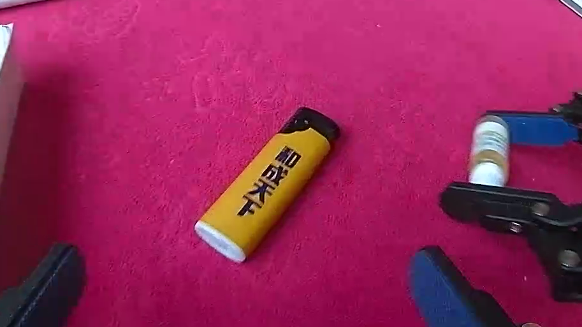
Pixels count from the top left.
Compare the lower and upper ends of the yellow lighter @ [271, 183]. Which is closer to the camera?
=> The lower end
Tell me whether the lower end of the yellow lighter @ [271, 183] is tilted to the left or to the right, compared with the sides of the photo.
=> To the left
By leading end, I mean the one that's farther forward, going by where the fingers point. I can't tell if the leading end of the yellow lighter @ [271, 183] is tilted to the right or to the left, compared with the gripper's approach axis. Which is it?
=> To the right
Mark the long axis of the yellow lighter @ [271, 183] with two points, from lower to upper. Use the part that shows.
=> [214, 251] and [327, 115]
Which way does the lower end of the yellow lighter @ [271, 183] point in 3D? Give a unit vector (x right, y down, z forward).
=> x=-0.52, y=0.64, z=-0.57
